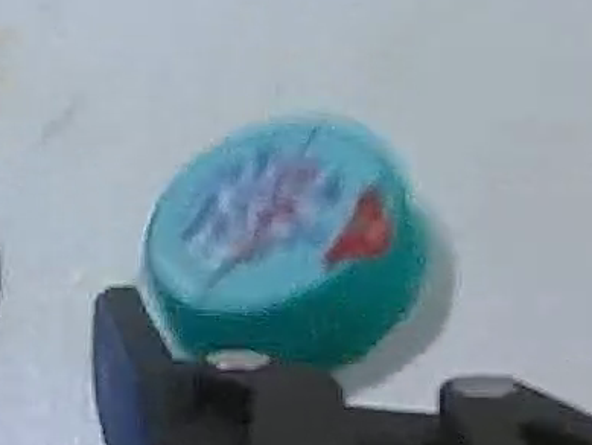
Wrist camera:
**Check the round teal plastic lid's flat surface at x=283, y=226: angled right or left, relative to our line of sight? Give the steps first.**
Normal (right, down, forward): (-0.29, -0.65, -0.70)
Result: Left.

